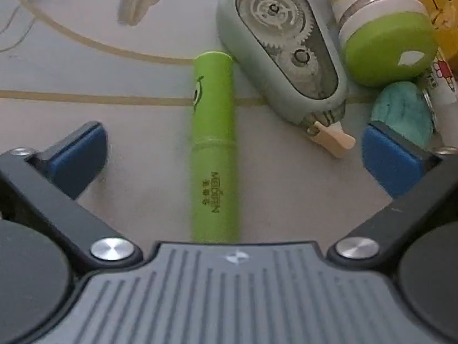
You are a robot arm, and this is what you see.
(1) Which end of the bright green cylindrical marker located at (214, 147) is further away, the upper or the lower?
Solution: the upper end
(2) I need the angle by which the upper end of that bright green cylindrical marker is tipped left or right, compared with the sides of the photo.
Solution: 0 degrees
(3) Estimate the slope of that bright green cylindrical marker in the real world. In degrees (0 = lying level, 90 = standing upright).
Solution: 0 degrees
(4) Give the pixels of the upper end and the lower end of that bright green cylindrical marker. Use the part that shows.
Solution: (215, 51) and (214, 243)
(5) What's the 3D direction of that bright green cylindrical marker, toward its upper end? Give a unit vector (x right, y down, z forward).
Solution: (-0.01, -0.95, 0.31)
